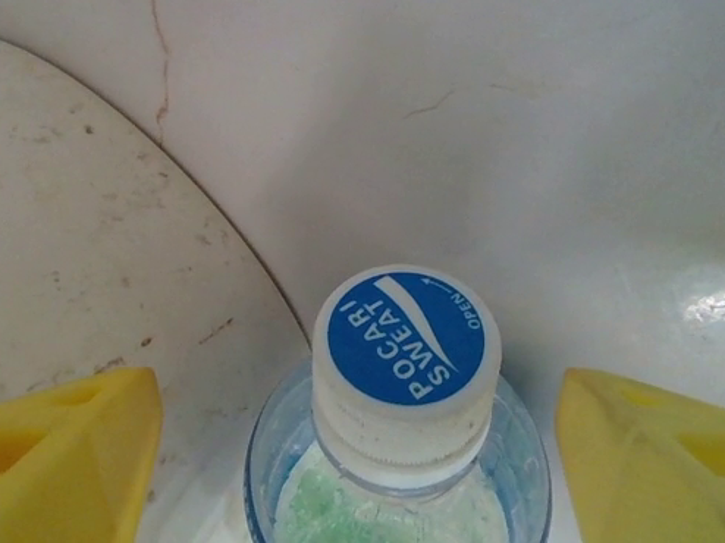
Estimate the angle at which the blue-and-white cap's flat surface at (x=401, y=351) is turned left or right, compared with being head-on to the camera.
1° left
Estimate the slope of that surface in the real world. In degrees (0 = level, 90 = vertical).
82°
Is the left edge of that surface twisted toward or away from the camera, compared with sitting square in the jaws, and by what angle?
5° away from the camera
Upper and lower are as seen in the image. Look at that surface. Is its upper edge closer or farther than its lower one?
farther
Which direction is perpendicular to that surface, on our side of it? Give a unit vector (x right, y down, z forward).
x=-0.07, y=-0.54, z=-0.84
